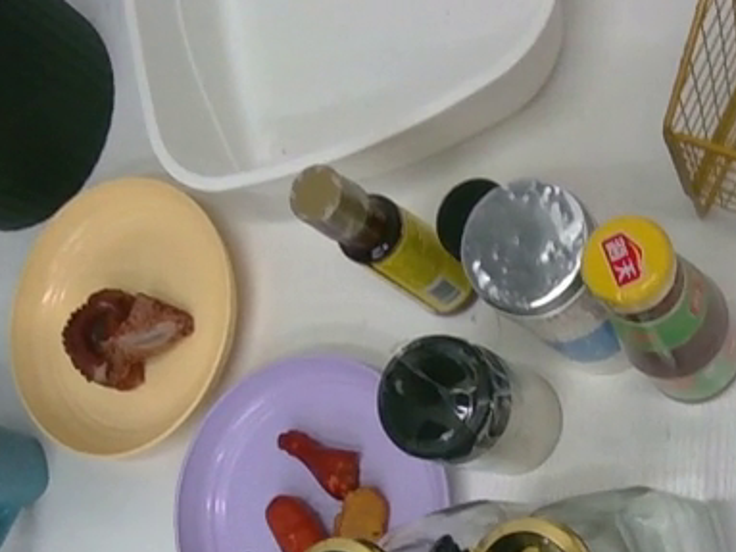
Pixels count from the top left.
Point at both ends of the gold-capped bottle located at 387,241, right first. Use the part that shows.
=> 471,301 and 297,176
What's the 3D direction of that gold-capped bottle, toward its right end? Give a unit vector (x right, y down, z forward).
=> x=0.55, y=0.34, z=0.76
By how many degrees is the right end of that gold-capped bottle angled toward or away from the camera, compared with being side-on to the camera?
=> Away from the camera by 50°.
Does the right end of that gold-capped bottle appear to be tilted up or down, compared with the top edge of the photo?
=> Down.
